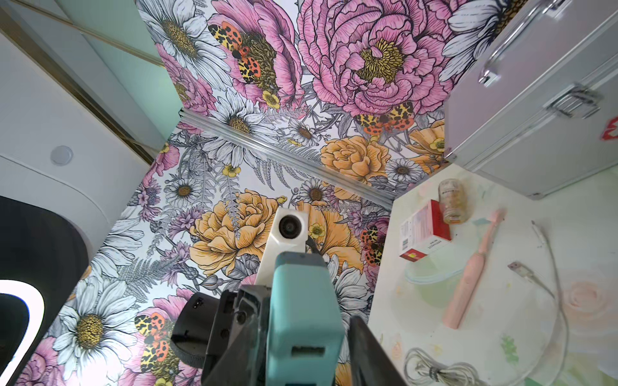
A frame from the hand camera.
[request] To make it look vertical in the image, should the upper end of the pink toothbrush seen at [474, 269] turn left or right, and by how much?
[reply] turn it 24° left
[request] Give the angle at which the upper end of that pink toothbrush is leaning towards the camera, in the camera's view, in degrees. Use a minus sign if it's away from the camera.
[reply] 2
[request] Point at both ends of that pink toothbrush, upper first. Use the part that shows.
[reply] [500, 209] and [448, 327]
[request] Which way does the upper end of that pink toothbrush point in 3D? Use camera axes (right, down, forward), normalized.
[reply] x=0.38, y=-0.93, z=-0.03
